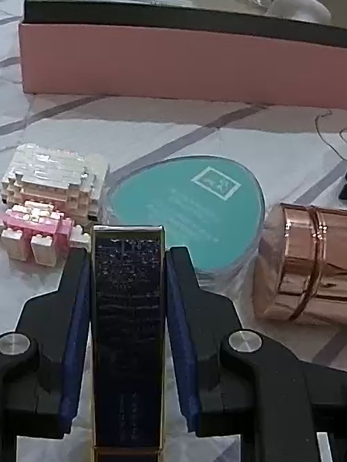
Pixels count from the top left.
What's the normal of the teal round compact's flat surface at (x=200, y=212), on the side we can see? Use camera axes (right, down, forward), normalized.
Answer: (0.21, -0.66, -0.72)
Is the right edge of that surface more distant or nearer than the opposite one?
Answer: More distant
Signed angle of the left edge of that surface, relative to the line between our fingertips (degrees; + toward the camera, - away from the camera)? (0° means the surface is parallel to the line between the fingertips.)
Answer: 7
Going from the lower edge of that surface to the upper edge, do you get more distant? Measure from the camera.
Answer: Yes
